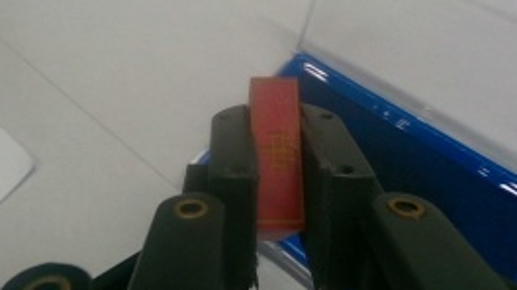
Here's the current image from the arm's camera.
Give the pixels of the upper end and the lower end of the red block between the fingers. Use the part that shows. (272,77) and (283,237)
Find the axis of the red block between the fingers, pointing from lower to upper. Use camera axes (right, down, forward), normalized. [-0.05, -0.93, 0.38]
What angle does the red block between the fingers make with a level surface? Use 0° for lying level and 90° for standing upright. 4°
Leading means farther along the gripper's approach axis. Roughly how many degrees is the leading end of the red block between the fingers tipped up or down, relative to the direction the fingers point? up by 46°
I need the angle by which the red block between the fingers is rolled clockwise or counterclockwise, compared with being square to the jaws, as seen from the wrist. counterclockwise by 2°
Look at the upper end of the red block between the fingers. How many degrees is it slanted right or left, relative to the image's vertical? left by 4°
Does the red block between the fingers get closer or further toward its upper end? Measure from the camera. further
